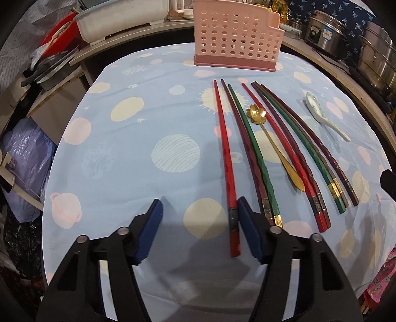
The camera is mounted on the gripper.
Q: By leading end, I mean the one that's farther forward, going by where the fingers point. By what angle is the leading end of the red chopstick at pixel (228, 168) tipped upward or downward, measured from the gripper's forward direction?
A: Upward by 43°
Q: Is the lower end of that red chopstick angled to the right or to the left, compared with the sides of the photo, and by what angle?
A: To the right by 7°
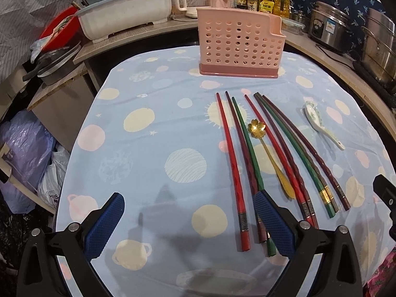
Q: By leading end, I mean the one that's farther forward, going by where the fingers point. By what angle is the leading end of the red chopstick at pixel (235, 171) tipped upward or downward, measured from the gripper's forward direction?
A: Upward by 37°
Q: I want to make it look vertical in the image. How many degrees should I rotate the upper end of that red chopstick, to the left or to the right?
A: Turn it to the right by 10°
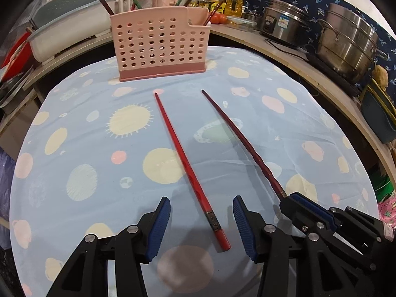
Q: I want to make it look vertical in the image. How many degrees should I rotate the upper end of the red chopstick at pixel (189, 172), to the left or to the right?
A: Turn it to the right by 25°
